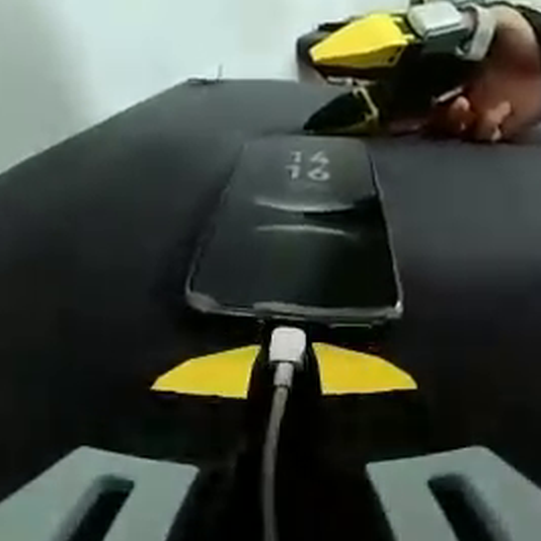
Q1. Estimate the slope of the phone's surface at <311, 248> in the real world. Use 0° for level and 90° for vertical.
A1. 2°

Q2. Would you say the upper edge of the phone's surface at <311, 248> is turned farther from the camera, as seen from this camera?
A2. yes

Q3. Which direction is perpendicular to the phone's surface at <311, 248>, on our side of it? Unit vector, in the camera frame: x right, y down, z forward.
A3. (-0.02, -0.77, -0.64)

